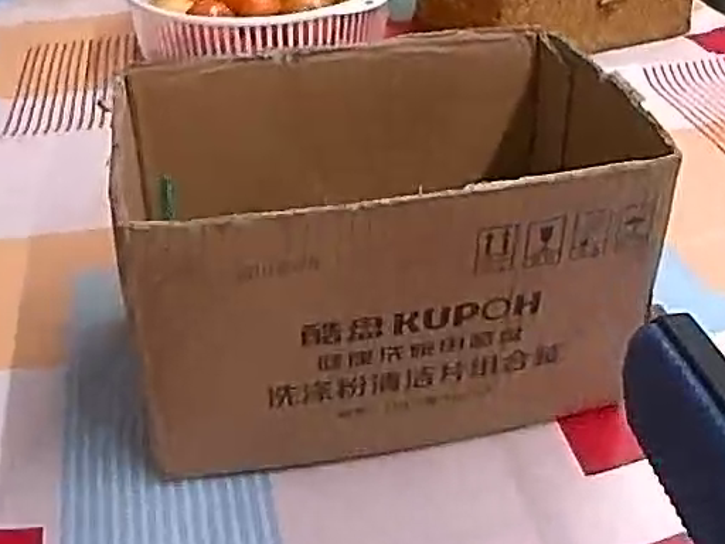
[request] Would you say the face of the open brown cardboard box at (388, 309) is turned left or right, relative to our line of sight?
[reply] Right
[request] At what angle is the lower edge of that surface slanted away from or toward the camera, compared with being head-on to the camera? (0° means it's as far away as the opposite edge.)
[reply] 42 degrees away
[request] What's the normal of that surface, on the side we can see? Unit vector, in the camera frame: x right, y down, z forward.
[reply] (0.21, 0.62, -0.75)
